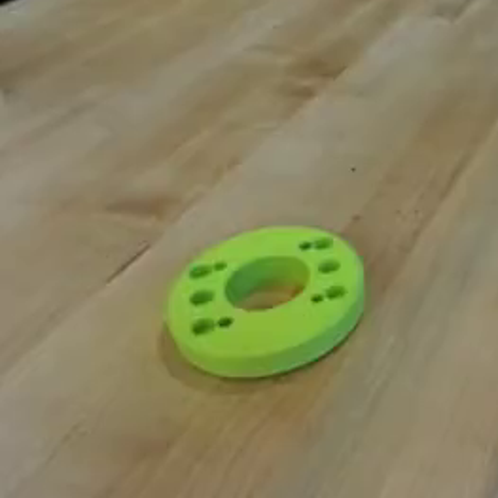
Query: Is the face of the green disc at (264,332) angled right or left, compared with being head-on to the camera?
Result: Left
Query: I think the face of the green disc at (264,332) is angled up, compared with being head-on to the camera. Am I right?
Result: Yes
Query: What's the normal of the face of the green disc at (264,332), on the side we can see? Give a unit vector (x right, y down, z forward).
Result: [-0.20, -0.74, -0.65]
